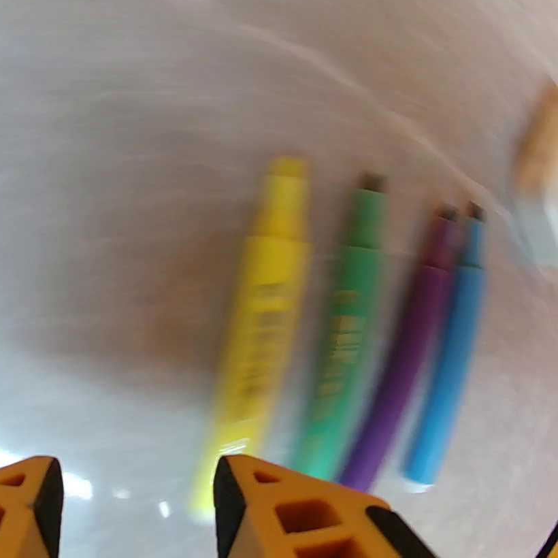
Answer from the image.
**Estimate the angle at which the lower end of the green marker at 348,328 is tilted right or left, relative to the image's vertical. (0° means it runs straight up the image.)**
12° left

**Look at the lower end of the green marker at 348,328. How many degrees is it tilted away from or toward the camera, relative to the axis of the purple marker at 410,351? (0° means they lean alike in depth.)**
9° away

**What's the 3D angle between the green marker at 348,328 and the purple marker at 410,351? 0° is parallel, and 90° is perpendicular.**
14°

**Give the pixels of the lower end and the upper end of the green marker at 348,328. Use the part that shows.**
308,476 and 370,174

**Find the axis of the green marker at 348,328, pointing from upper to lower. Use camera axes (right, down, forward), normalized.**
[-0.17, 0.98, -0.03]

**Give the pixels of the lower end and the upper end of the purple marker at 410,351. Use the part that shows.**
347,486 and 451,207

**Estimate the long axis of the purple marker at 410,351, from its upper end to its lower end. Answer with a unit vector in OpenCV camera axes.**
[-0.37, 0.92, -0.14]

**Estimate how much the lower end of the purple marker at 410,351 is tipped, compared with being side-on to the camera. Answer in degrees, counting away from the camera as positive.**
-6

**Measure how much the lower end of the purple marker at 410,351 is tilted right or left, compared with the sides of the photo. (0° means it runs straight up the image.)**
20° left

